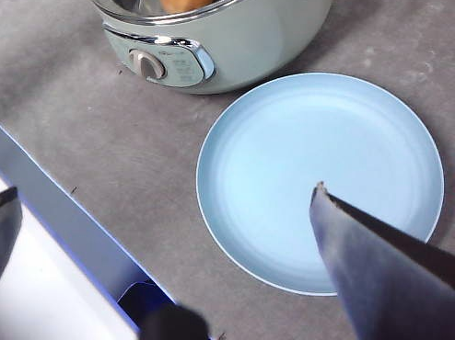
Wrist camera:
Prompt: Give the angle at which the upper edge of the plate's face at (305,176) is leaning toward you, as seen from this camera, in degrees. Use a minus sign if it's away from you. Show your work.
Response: Normal (right, down, forward): (-0.24, -0.34, -0.91)
Result: -19

